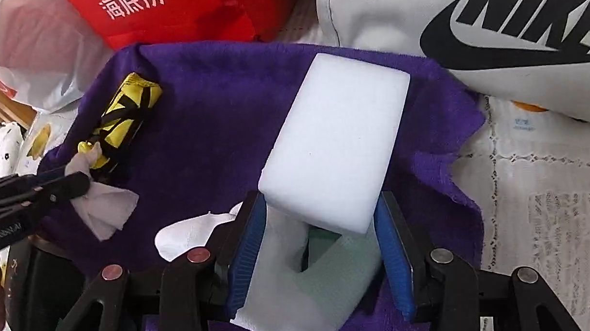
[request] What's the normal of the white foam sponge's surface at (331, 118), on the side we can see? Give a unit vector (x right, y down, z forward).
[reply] x=-0.22, y=-0.42, z=-0.88
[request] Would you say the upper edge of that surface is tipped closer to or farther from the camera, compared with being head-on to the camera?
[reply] Farther from the camera
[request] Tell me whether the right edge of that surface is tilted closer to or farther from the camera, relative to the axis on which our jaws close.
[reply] Closer to the camera
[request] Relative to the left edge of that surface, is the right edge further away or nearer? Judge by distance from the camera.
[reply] Nearer
